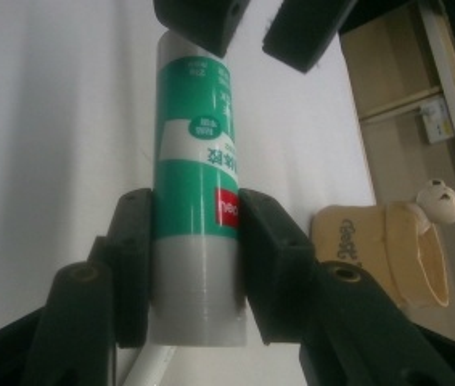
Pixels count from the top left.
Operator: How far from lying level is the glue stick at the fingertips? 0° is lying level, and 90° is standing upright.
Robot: 2°
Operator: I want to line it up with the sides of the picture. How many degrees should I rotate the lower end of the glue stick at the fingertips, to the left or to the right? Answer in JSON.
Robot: {"turn": "left", "degrees": 1}
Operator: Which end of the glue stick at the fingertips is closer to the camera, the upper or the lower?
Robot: the lower end
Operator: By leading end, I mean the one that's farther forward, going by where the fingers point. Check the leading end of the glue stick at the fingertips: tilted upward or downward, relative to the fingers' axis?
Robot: up
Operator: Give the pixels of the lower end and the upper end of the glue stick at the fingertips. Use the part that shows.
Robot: 197,345 and 193,30
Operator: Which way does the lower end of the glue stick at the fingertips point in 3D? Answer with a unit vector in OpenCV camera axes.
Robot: (0.04, 0.93, -0.35)
